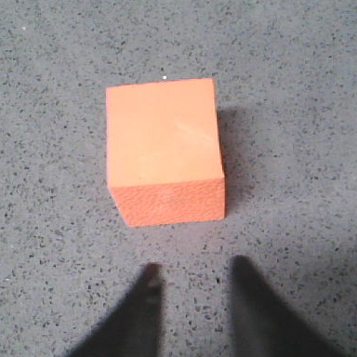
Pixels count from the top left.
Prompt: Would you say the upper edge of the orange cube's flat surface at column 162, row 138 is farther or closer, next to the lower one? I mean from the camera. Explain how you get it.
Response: Normal (right, down, forward): (-0.08, -0.43, -0.90)
Result: farther

